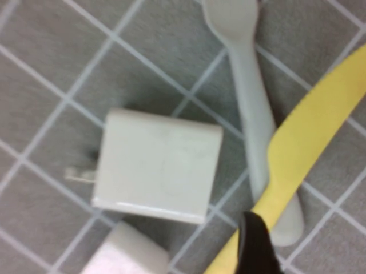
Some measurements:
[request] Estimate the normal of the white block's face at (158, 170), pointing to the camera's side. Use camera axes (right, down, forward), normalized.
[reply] x=0.03, y=0.05, z=-1.00
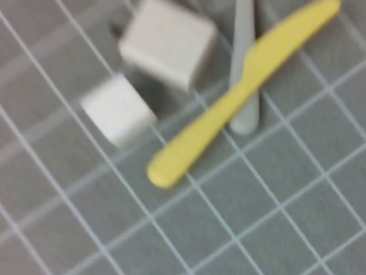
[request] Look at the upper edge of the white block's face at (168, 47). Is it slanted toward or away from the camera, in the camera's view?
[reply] away
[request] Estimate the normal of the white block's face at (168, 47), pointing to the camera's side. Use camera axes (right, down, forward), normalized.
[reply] x=-0.03, y=-0.25, z=-0.97
